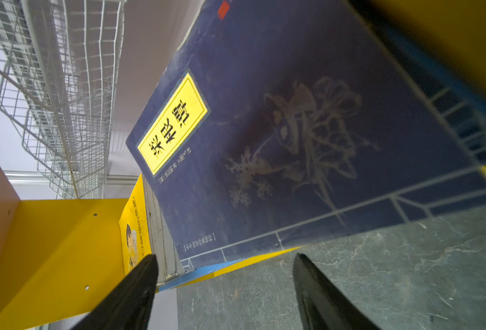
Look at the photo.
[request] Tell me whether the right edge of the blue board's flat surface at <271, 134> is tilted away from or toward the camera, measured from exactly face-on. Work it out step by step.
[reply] Normal (right, down, forward): (-0.59, 0.17, -0.79)
Result: toward the camera
